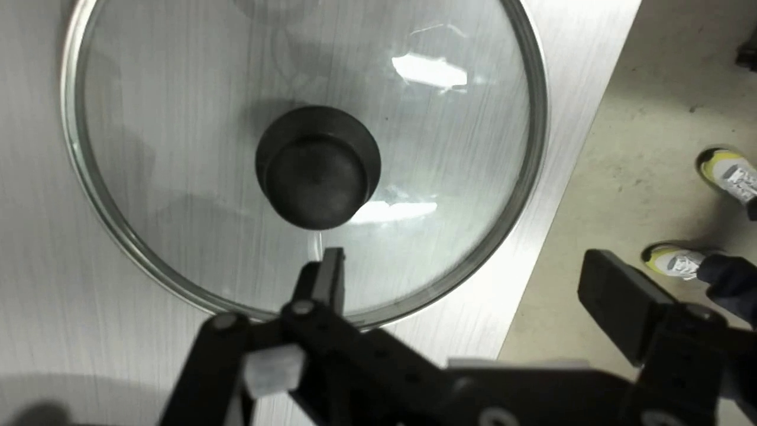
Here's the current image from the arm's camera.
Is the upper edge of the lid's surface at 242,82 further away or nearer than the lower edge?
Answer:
nearer
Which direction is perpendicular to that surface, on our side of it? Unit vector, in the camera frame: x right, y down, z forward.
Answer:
(0.07, 0.43, -0.90)
